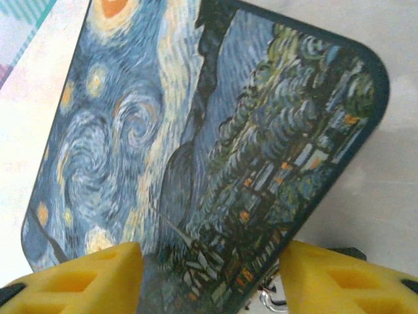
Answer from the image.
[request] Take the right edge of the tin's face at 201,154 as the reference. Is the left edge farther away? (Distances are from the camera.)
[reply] yep
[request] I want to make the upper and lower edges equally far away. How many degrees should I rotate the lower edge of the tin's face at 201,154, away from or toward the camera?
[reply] turn it 2° toward the camera
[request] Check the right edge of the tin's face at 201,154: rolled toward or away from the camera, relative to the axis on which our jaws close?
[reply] toward
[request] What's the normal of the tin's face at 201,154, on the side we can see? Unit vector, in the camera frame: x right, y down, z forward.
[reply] [-0.52, 0.03, -0.85]
